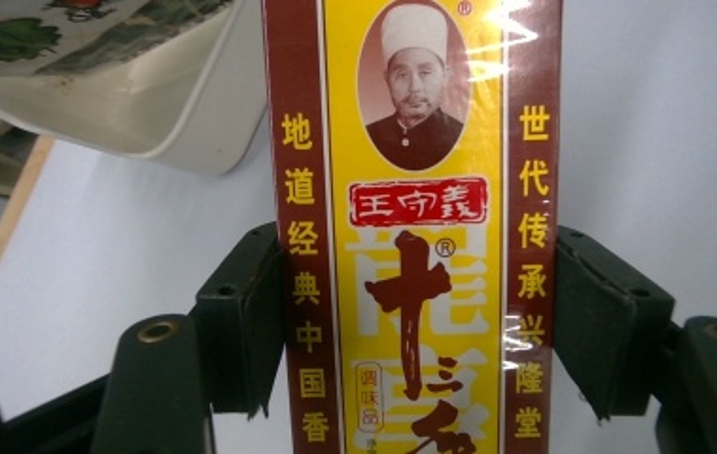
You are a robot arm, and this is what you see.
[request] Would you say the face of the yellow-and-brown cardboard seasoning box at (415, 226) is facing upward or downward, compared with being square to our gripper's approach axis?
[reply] upward
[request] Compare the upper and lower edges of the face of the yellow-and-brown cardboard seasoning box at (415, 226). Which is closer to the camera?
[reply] the upper edge
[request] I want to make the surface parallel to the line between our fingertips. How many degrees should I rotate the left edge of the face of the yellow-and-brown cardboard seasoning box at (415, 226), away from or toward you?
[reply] turn it toward me by 1 degree
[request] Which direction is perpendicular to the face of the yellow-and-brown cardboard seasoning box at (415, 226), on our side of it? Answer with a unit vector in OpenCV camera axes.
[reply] x=-0.05, y=0.16, z=-0.99
